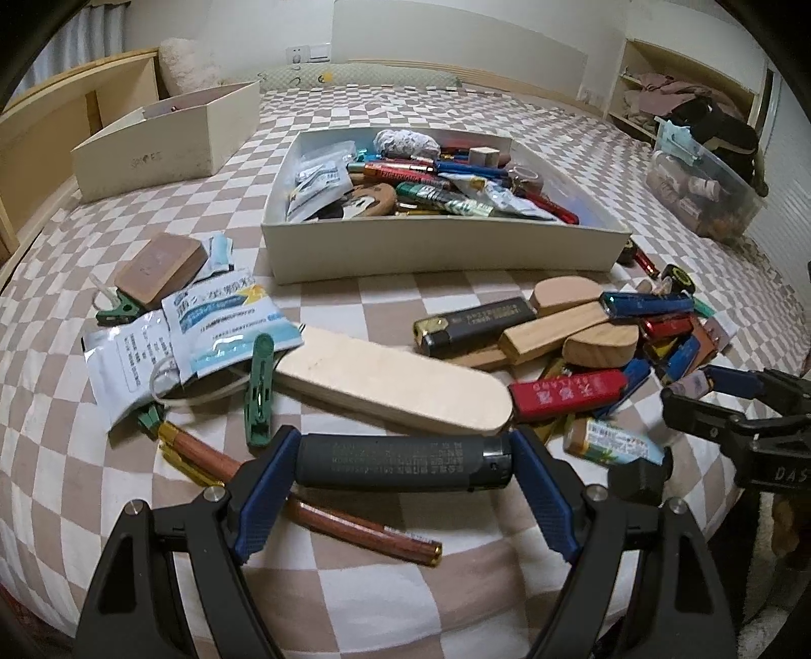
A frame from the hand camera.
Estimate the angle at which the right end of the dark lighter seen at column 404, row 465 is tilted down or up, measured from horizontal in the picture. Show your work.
Ends: right column 513, row 460; left column 295, row 460
Result: 0 degrees
